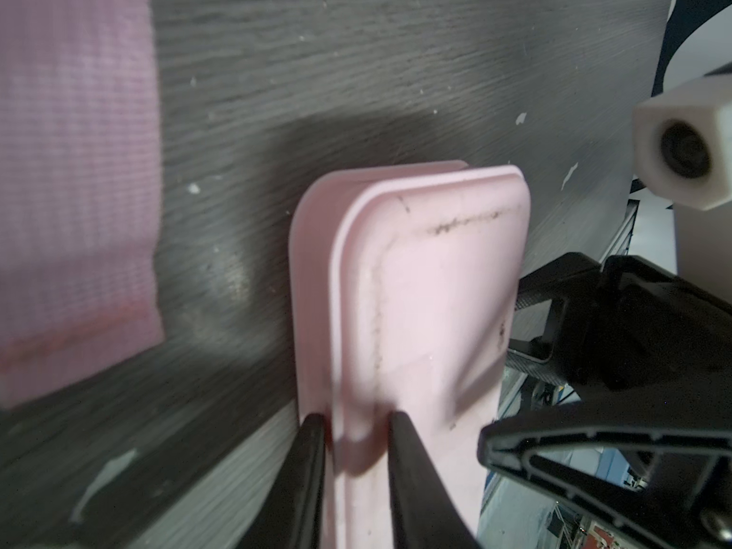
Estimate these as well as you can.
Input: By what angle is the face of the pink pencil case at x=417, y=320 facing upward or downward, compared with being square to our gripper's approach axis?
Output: 10° up
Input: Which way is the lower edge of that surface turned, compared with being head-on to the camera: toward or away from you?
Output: away
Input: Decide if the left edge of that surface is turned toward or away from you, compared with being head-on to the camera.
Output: toward
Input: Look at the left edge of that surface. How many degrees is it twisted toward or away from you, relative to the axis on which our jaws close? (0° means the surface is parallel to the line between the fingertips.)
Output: 37° toward
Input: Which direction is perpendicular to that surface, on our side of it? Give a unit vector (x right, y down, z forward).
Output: [0.64, 0.27, -0.72]
